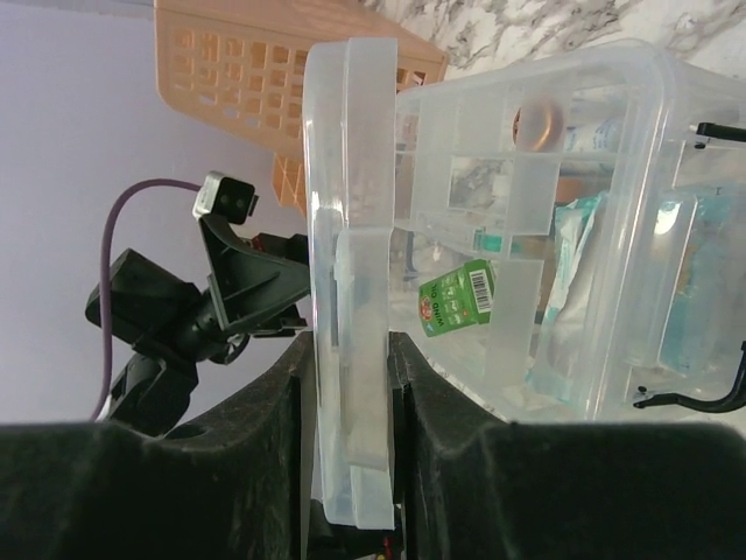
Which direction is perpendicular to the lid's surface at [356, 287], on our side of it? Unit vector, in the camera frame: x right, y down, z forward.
[-0.14, 0.19, -0.97]

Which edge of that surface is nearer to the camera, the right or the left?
the right edge

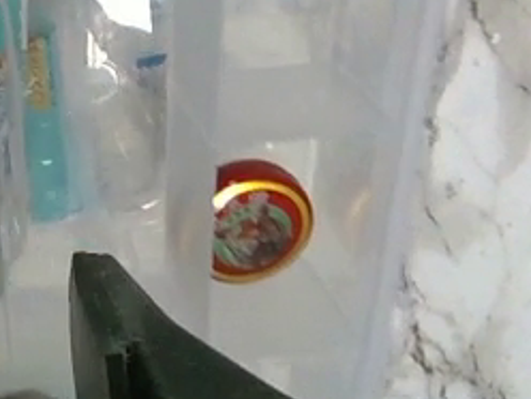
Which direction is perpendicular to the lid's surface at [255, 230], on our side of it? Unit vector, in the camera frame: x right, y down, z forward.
[0.38, 0.55, -0.74]

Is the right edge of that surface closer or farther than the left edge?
farther

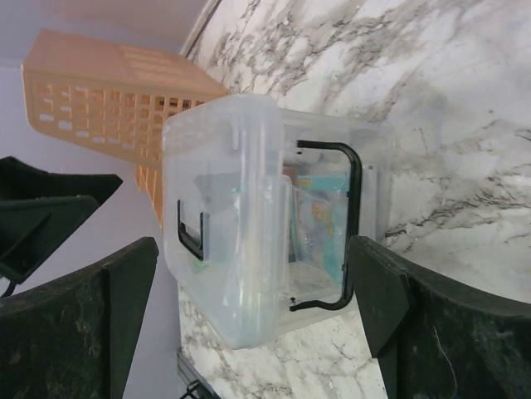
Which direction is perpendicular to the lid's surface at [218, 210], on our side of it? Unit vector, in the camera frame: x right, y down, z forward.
[-0.86, 0.01, -0.51]

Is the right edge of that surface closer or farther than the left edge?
closer

